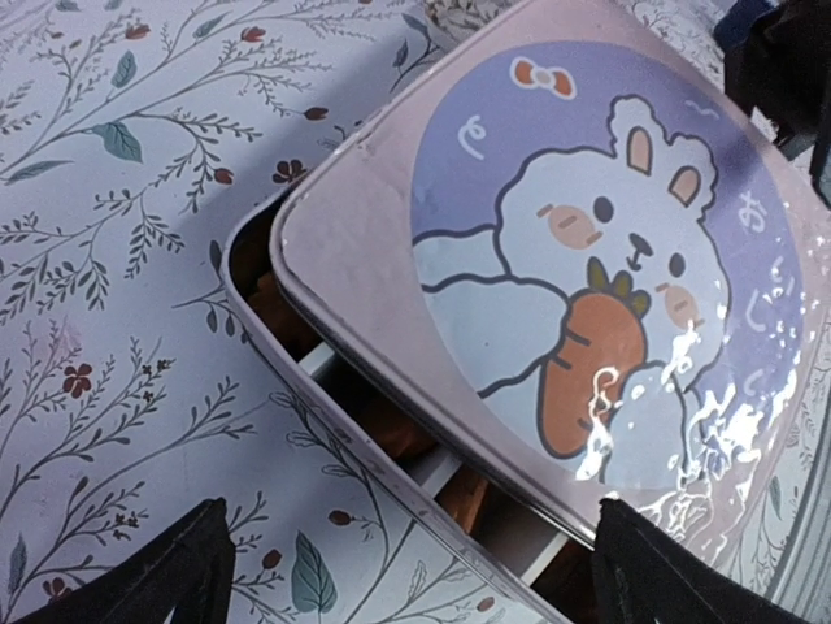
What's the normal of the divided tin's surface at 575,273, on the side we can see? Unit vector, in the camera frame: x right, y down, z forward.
(0.14, -0.22, -0.97)

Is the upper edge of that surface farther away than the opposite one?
yes

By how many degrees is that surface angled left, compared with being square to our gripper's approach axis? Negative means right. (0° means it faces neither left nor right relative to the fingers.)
-10

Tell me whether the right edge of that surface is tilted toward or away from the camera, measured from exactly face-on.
away from the camera

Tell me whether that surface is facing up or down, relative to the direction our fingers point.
up

